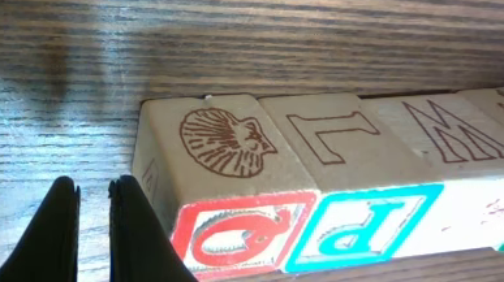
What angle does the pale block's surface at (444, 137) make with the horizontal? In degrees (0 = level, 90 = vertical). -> 89°
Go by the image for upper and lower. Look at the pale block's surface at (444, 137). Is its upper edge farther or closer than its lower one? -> farther
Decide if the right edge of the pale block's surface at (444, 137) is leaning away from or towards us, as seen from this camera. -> away
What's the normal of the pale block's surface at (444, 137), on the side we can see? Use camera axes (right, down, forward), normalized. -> [0.31, -0.70, -0.65]
